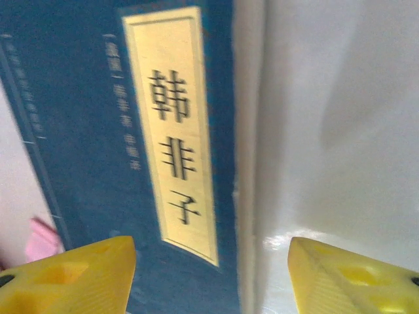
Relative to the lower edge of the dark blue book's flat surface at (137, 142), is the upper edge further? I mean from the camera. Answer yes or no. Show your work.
Normal (right, down, forward): (-0.41, 0.40, -0.82)
Result: No.

